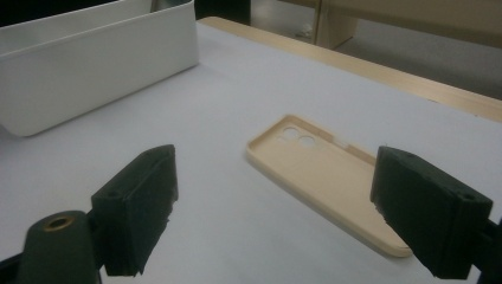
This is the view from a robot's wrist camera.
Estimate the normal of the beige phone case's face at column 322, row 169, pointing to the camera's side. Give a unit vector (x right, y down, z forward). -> [-0.05, -0.73, -0.68]
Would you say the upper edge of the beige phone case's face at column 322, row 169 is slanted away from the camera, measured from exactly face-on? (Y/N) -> Y
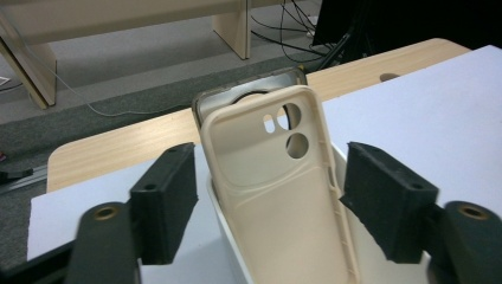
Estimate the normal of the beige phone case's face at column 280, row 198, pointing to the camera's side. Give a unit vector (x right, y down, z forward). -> [0.34, 0.09, -0.94]
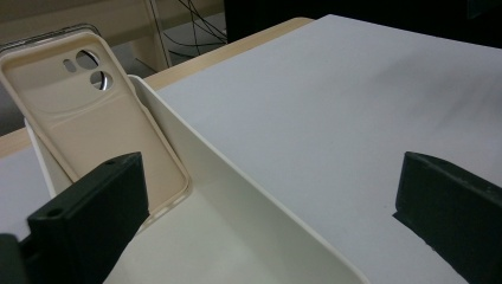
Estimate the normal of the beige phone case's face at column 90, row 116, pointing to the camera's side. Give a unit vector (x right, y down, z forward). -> [0.49, -0.07, -0.87]
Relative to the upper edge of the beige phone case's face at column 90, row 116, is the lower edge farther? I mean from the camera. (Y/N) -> N
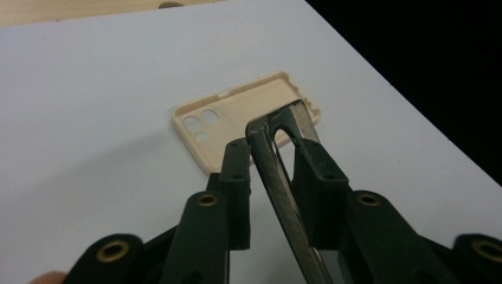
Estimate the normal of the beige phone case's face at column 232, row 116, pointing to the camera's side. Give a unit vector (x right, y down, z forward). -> [0.33, -0.50, -0.80]
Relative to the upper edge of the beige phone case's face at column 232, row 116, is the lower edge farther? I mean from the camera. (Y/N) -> N
